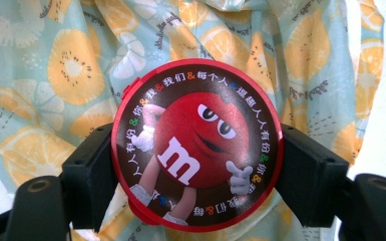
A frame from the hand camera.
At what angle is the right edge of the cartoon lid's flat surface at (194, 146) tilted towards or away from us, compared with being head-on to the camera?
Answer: away by 6 degrees
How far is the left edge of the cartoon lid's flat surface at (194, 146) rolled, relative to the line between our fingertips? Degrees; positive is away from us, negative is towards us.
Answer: 0
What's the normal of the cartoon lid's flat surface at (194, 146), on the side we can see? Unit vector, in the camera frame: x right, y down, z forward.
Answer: [0.10, 0.01, -0.99]
